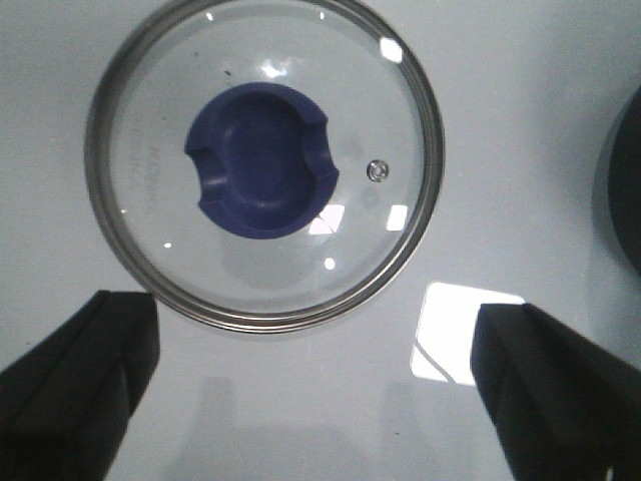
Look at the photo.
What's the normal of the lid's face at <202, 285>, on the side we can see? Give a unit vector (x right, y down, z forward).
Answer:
[0.04, 0.15, -0.99]
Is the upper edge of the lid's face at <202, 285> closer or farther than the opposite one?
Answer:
closer
